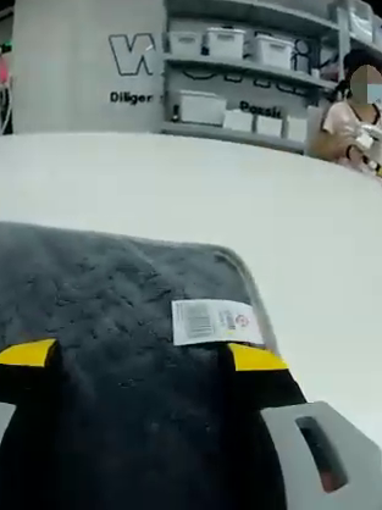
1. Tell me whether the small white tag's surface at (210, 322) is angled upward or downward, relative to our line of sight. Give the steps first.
Normal (right, down, forward): x=0.14, y=-0.82, z=-0.55
Result: up
